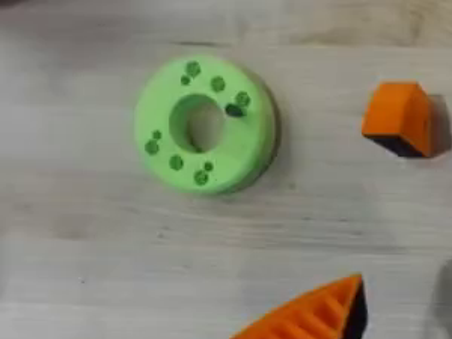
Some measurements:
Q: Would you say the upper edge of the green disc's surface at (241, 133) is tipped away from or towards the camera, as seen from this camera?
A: away from the camera
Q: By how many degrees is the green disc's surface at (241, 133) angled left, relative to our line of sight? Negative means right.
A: 29
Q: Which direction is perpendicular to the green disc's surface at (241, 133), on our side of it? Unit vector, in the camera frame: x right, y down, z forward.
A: (-0.50, -0.09, -0.86)
